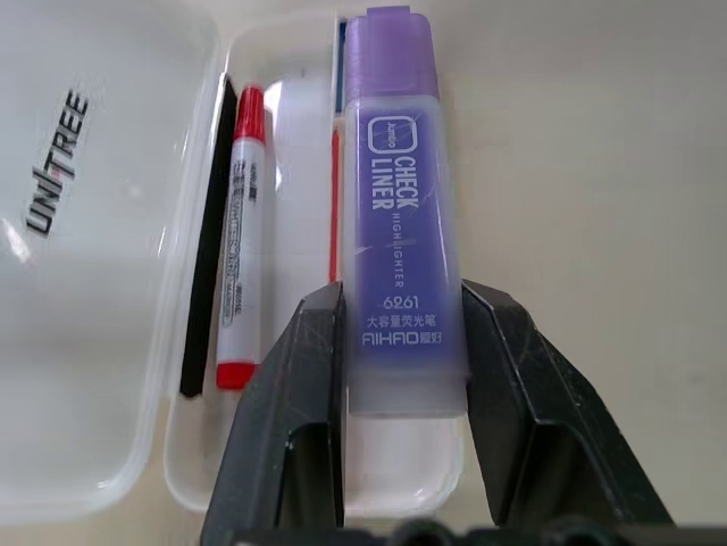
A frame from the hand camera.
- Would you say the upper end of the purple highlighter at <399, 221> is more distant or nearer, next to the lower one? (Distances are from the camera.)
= More distant
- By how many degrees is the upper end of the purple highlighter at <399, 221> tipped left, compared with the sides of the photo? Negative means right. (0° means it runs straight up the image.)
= 5
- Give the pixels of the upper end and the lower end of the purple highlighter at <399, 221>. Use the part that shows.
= <381, 7> and <415, 417>
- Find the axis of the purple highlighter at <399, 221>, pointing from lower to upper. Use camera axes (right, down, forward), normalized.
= (-0.03, -0.90, 0.44)
